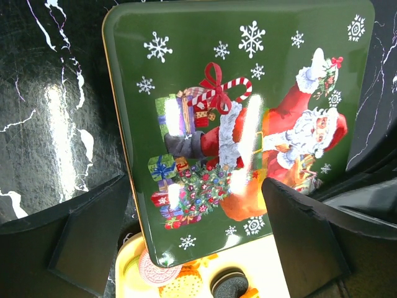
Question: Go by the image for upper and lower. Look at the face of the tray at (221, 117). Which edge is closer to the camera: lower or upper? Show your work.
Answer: Normal (right, down, forward): [0.35, 0.35, -0.87]
Result: upper

